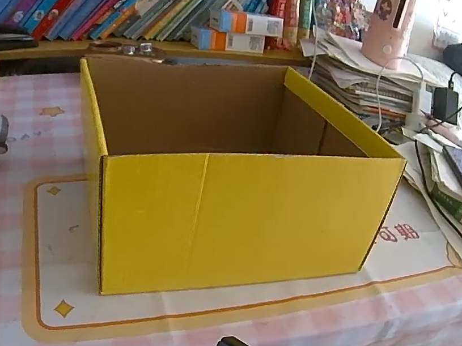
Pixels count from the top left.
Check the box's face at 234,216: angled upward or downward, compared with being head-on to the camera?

Downward.

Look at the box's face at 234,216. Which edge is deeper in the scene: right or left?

The right edge.

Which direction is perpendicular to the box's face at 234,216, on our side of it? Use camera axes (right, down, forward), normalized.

x=0.34, y=0.52, z=-0.78

